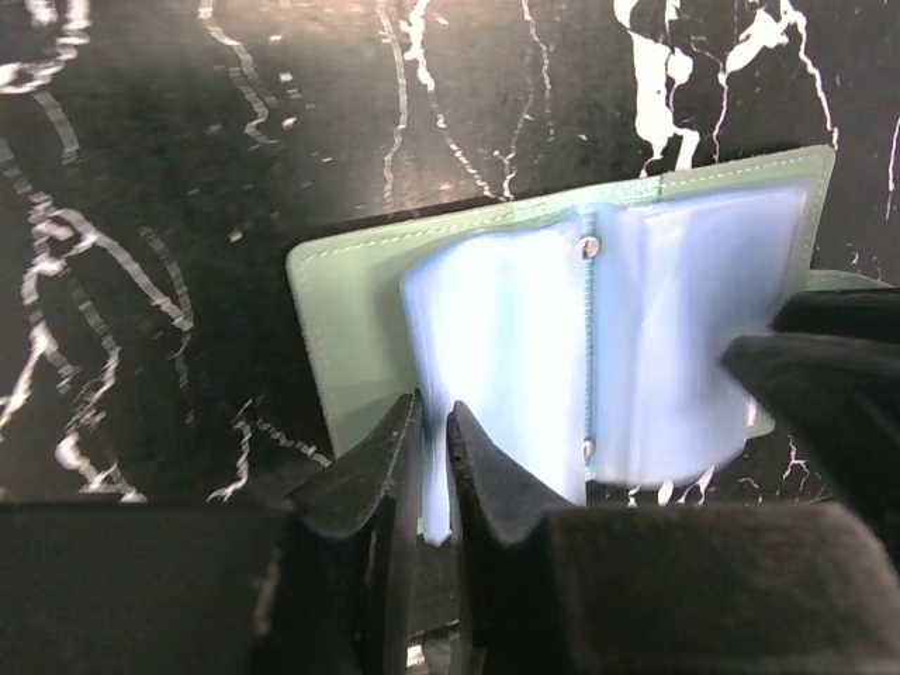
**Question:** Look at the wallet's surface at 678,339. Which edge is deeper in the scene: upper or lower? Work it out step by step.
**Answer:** Normal (right, down, forward): (0.28, 0.38, -0.88)
Result: Lower.

